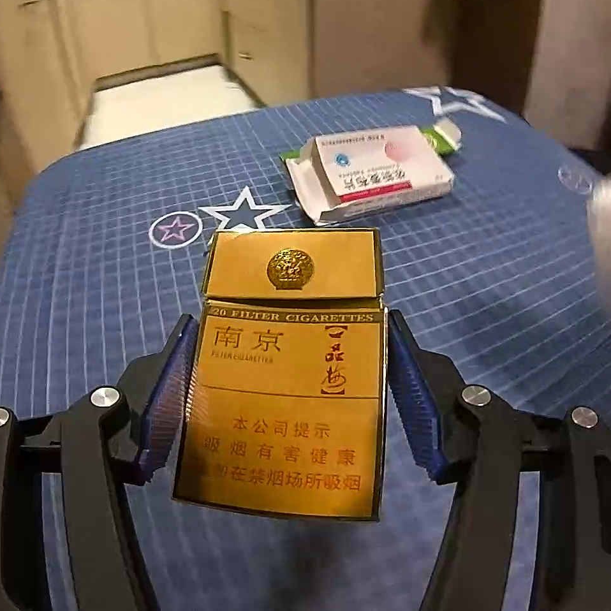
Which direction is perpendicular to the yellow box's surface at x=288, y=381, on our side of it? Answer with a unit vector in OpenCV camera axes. x=-0.08, y=-0.35, z=-0.93
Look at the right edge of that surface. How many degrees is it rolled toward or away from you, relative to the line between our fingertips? toward by 8 deg
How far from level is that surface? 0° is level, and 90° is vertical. 19 deg
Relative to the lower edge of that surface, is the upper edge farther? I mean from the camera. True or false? true
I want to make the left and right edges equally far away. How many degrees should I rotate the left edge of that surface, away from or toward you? turn it toward me by 7 deg
